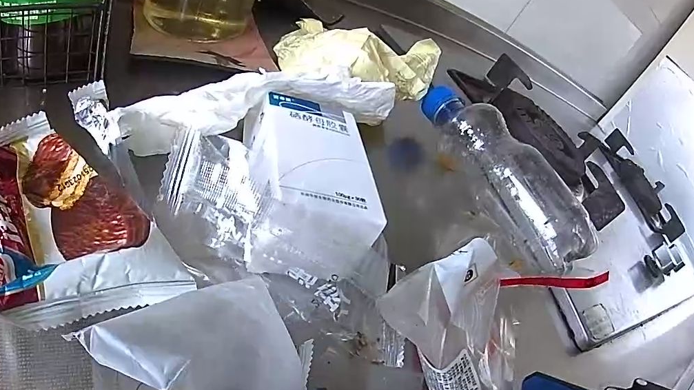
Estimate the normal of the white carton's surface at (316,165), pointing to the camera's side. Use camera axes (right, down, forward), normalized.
[0.44, -0.64, -0.63]
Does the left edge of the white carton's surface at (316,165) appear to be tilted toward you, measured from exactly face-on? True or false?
True.
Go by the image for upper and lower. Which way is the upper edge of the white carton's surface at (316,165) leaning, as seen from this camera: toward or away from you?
Away from me.
